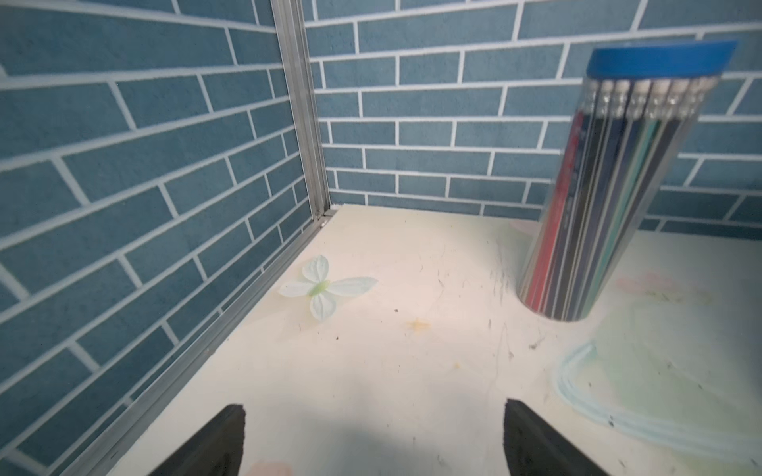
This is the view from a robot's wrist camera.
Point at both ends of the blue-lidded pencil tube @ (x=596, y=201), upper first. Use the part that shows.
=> (x=667, y=43) and (x=546, y=316)
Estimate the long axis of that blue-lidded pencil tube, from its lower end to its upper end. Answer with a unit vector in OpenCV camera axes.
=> x=-0.03, y=-0.86, z=-0.52
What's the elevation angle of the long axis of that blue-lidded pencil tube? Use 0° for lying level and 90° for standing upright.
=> 89°
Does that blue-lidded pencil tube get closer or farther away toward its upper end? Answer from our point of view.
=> closer
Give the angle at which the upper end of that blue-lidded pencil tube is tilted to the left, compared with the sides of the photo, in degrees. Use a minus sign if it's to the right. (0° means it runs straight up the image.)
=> -24
